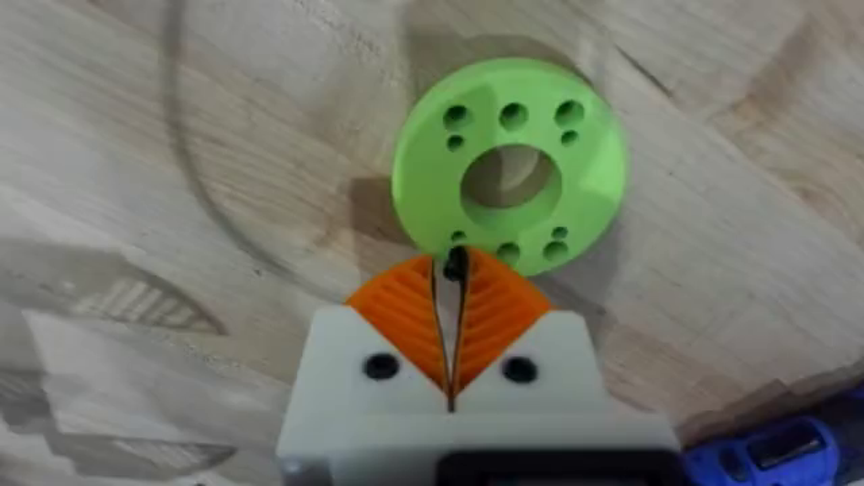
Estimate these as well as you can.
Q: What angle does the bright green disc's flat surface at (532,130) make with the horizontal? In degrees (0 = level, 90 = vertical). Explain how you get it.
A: Normal (right, down, forward): x=0.00, y=0.55, z=-0.83
Up: x=0.00, y=0.55, z=-0.83
Result: 0°
